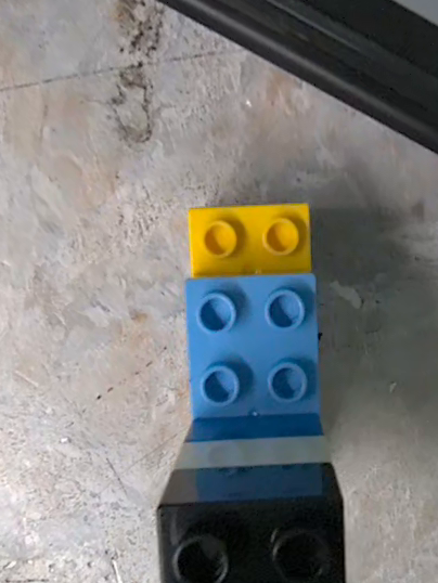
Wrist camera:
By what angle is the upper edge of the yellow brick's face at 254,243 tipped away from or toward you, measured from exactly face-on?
toward by 4°
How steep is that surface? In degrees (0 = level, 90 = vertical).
2°
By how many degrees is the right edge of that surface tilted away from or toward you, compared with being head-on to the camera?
away by 3°
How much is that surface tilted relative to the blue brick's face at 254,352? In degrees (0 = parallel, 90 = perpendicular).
14°
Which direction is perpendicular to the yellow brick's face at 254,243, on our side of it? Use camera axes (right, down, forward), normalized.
(0.00, 0.13, -0.99)
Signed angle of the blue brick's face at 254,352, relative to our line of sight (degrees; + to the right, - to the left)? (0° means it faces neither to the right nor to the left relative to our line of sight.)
-10
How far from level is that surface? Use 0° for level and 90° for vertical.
11°
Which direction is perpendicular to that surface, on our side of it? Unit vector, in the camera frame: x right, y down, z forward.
(-0.22, 0.05, -0.97)
